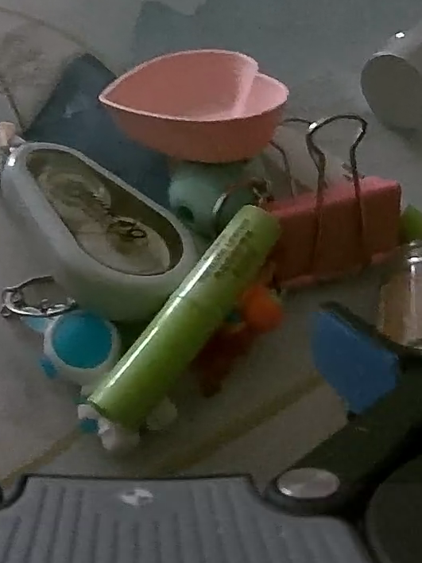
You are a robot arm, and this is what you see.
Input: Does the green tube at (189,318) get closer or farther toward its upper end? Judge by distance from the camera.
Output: farther
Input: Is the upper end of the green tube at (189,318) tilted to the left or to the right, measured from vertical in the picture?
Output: to the right
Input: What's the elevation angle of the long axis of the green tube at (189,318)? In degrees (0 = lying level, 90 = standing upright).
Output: 4 deg
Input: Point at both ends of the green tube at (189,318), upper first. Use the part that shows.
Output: (266,211) and (109,421)
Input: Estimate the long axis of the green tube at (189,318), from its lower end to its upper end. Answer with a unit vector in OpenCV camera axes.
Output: x=0.54, y=-0.74, z=0.39
